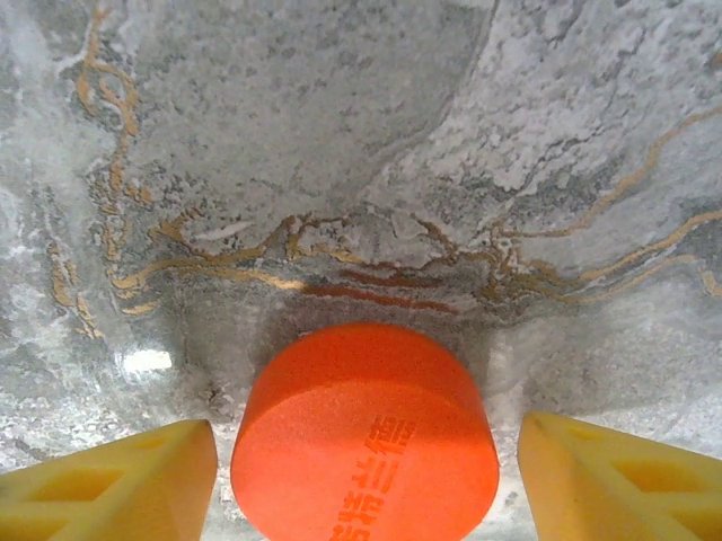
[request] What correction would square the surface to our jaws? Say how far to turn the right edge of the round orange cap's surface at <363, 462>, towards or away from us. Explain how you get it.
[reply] Normal (right, down, forward): [0.00, 0.39, -0.92]
Line between the fingertips: [1.00, -0.02, -0.01]
Result: 0°
